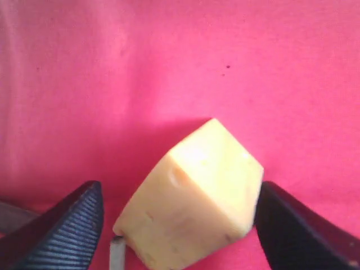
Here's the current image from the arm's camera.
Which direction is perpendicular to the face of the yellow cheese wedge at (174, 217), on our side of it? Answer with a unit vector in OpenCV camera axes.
x=-0.55, y=0.42, z=-0.72
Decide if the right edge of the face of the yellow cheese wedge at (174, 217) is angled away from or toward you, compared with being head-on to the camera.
toward
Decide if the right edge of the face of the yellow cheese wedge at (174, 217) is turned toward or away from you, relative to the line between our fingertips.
toward
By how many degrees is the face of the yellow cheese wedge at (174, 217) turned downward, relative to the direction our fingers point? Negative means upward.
9
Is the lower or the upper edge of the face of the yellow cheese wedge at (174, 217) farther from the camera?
lower
